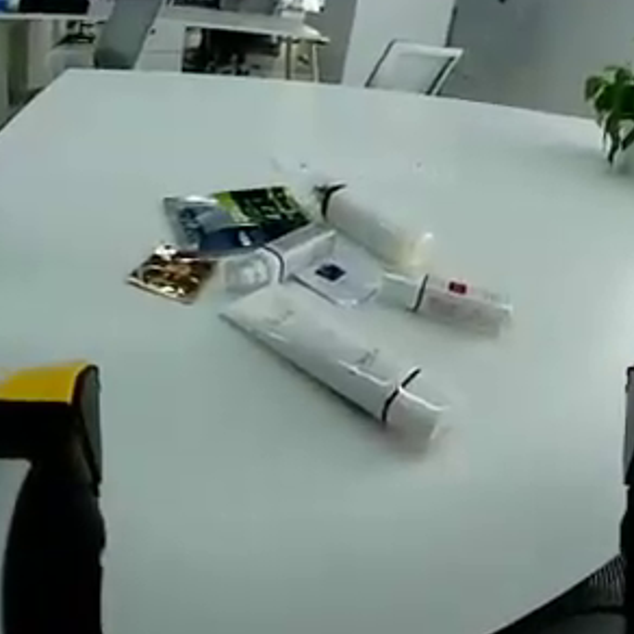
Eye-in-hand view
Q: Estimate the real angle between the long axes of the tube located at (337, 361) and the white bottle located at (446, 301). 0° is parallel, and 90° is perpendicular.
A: 26 degrees.
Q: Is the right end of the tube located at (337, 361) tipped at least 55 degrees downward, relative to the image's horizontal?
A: Nope.
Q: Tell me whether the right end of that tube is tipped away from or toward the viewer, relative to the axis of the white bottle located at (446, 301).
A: Toward.
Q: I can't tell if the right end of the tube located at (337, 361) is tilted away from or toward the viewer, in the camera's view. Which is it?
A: Toward.
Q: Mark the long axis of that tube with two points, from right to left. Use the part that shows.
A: (441, 422) and (236, 292)
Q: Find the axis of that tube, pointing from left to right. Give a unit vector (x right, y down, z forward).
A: [0.70, 0.43, -0.57]
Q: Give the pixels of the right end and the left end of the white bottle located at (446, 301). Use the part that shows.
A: (510, 318) and (382, 283)
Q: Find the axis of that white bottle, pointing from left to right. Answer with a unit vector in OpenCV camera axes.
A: [0.93, 0.32, -0.19]
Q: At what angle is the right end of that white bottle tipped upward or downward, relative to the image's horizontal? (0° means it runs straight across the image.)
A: 15 degrees down.
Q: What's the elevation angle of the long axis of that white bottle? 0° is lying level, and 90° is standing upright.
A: 0 degrees.
